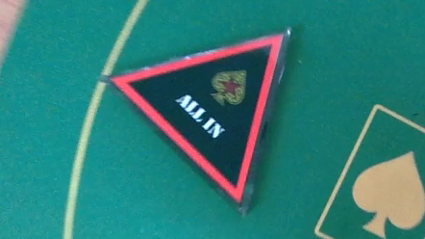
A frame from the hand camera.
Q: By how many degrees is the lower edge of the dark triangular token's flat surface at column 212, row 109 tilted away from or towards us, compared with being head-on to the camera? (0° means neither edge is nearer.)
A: 15° towards
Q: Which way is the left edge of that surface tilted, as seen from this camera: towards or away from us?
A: away
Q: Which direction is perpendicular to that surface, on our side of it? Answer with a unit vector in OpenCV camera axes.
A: (-0.16, -0.22, -0.96)
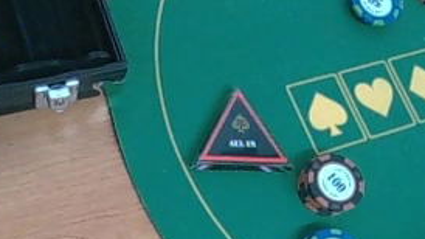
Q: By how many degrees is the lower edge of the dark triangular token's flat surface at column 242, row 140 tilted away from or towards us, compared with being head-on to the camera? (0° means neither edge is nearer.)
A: 27° towards
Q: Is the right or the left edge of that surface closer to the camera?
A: left
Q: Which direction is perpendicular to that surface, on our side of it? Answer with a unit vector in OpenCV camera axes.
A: (0.26, -0.46, -0.85)
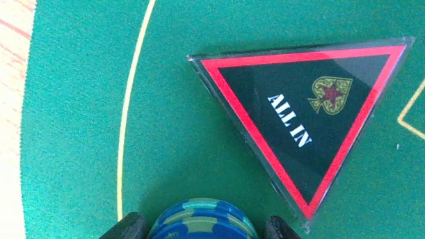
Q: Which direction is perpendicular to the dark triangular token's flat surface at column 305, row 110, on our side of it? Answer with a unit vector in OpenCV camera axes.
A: (0.02, 0.10, -0.99)
